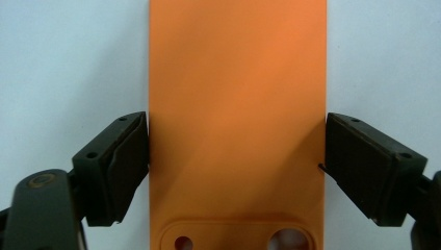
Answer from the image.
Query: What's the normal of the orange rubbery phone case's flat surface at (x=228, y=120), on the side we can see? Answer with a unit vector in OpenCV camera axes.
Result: [-0.02, 0.02, -1.00]
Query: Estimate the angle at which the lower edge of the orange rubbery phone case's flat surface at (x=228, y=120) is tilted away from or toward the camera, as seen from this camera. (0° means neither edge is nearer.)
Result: 0°
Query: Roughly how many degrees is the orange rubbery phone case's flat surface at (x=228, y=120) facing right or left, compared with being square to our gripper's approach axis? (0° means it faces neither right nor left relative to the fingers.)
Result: left by 1°
